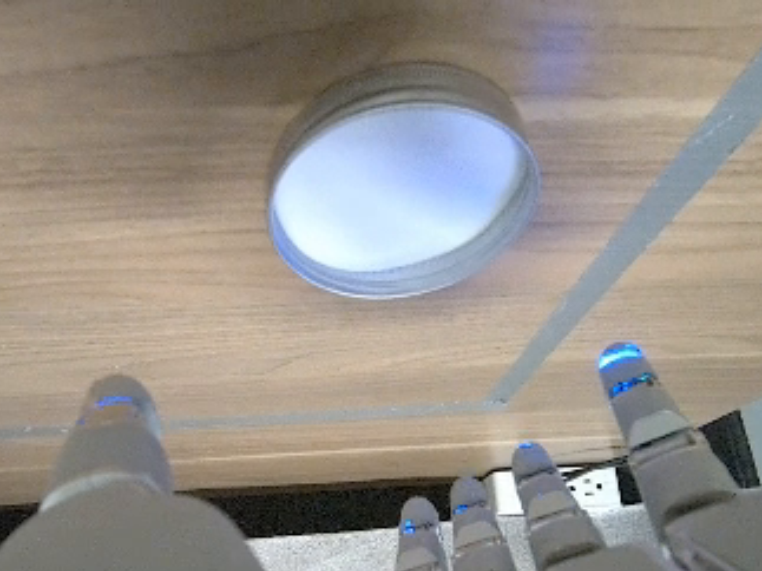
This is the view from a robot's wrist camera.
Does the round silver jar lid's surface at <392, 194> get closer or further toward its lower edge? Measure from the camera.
Further
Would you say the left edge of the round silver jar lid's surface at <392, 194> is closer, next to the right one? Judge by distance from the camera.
Yep
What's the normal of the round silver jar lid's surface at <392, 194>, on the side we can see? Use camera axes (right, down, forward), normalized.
x=0.13, y=0.85, z=-0.51
